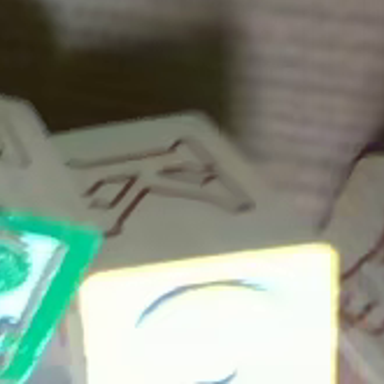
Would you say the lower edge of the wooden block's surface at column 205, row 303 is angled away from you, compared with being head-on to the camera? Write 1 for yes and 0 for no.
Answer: 1
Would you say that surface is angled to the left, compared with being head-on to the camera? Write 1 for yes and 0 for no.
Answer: 0
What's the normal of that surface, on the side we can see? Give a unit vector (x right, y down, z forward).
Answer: [0.43, 0.56, -0.71]
